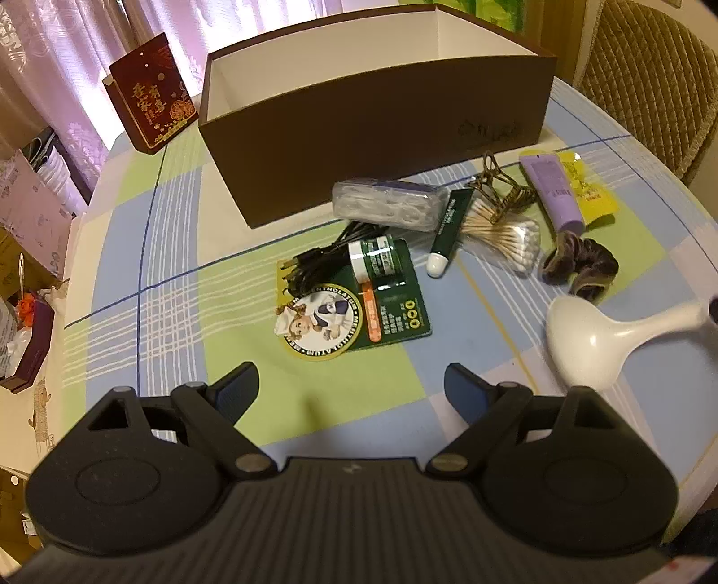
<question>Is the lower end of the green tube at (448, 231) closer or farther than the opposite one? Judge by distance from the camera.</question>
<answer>closer</answer>
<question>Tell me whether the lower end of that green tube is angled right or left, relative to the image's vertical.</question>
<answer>left</answer>
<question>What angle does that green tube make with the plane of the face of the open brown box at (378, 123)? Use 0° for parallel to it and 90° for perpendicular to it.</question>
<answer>44°</answer>
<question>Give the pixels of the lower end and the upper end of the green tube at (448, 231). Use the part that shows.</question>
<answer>(431, 276) and (464, 185)</answer>
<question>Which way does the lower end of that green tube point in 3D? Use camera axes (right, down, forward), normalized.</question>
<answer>[-0.41, 0.88, -0.25]</answer>
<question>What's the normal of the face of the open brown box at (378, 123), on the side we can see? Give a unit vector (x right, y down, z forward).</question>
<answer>[0.33, 0.80, -0.50]</answer>
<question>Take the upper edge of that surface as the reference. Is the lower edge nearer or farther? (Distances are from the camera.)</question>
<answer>farther</answer>
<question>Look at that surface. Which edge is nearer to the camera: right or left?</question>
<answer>the left edge</answer>
